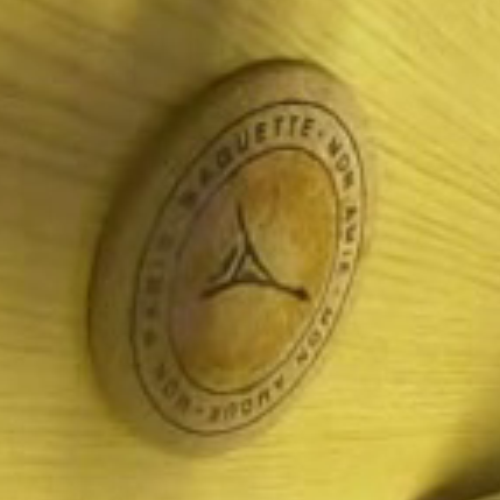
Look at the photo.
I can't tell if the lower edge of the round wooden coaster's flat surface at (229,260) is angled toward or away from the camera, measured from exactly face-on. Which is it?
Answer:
Away.
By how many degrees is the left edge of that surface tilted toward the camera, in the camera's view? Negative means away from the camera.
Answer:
53
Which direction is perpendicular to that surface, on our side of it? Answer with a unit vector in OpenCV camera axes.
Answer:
x=0.78, y=0.29, z=-0.56
